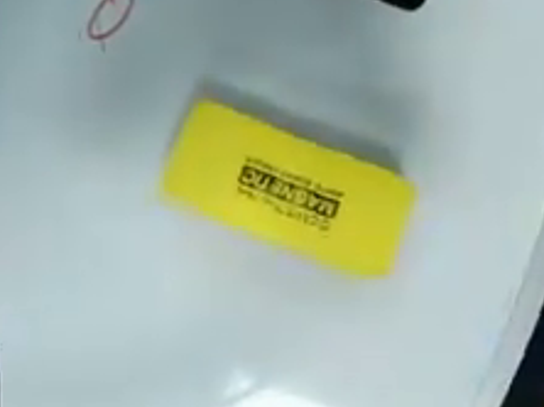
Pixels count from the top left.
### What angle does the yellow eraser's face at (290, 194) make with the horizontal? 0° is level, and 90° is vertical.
3°

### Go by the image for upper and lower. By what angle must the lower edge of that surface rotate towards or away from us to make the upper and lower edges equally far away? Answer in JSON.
{"turn": "away", "degrees": 1}

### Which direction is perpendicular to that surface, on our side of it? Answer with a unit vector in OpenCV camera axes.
[-0.01, 0.01, -1.00]

